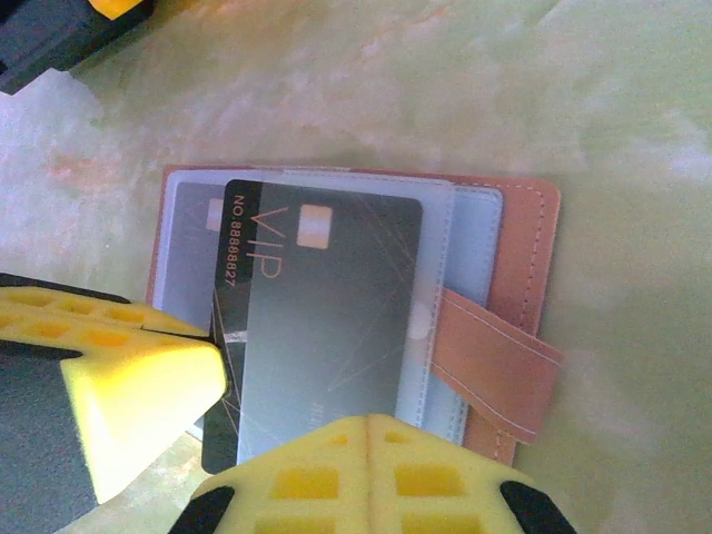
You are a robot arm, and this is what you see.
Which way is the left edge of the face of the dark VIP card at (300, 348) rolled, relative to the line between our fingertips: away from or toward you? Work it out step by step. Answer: Normal (right, down, forward): (-0.27, 0.07, -0.96)
Line between the fingertips: (1.00, -0.03, -0.02)
Result: away
